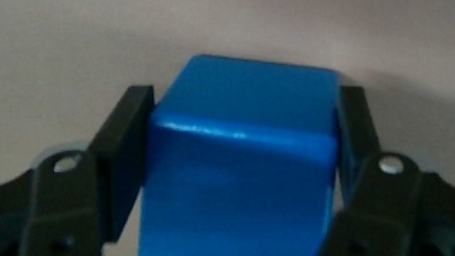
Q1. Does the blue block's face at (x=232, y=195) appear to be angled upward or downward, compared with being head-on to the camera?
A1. downward

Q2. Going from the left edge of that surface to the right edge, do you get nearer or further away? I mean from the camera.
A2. nearer

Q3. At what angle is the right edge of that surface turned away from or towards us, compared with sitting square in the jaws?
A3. towards us by 6 degrees

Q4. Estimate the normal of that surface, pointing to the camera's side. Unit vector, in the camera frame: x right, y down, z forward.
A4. (-0.19, 0.44, -0.88)

